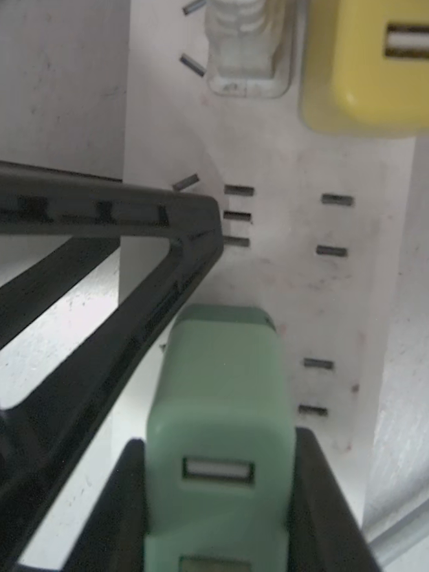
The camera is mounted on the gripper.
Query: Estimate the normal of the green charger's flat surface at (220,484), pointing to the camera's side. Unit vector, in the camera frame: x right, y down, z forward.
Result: (0.05, 0.26, -0.96)
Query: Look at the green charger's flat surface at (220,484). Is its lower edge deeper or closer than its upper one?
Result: Deeper
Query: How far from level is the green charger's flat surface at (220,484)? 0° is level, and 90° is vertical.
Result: 4°
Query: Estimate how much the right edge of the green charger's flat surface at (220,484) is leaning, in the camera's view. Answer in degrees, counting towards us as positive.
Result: -3
